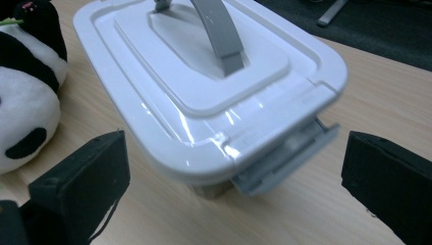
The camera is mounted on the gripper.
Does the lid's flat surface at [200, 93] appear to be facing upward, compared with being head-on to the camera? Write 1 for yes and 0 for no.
1
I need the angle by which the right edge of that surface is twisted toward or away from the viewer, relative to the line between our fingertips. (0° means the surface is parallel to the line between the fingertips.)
0°
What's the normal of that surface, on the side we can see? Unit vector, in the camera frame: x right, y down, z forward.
(0.01, -0.56, -0.83)
